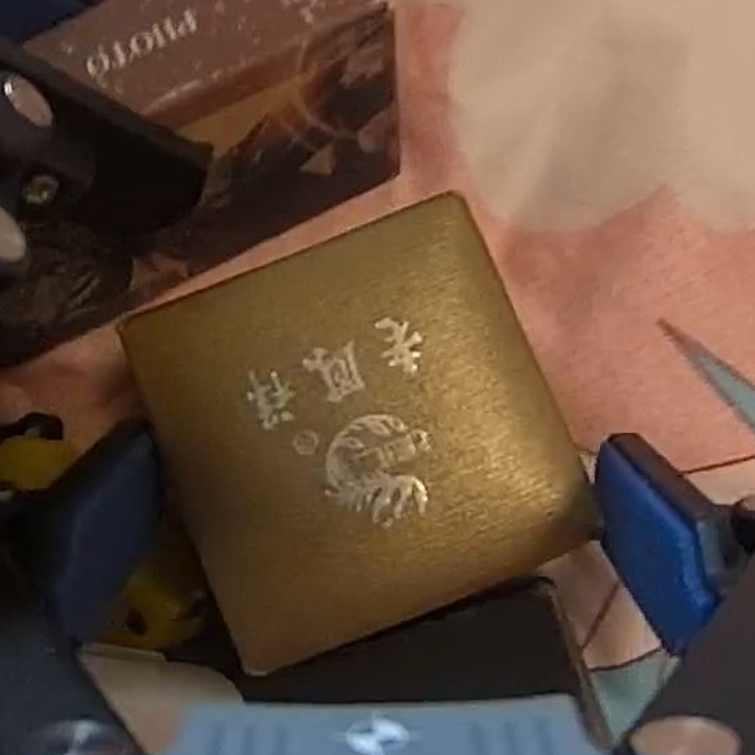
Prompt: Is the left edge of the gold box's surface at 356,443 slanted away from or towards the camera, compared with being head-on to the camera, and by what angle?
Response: 0°

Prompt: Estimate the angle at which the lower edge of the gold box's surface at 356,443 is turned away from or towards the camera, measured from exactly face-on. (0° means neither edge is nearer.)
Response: towards by 3°

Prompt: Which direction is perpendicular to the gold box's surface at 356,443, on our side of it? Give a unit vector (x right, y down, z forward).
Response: x=0.02, y=-0.12, z=-0.99

